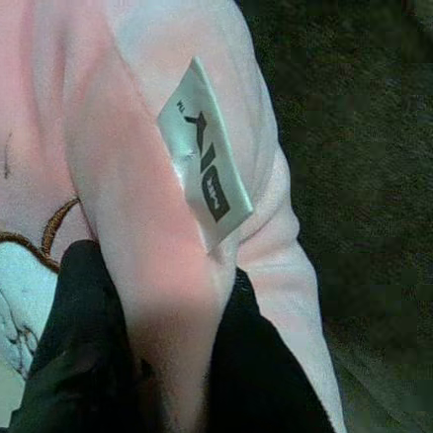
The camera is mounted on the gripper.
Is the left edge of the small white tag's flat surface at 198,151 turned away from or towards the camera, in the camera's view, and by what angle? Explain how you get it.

Normal (right, down, forward): (-0.35, -0.06, -0.94)
Result: 23 degrees away from the camera

